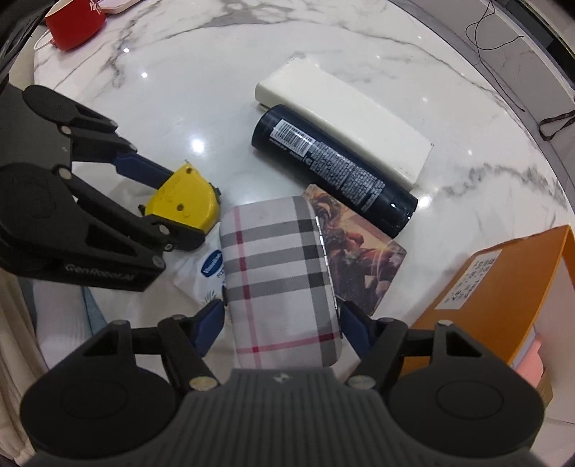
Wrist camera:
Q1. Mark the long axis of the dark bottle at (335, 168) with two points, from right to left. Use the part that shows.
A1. (405, 224) and (261, 117)

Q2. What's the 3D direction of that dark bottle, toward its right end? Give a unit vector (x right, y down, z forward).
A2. (0.79, 0.61, -0.09)

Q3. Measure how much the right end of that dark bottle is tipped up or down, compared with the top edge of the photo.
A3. down by 36 degrees

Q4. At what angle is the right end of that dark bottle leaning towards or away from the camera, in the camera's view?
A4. towards the camera by 6 degrees

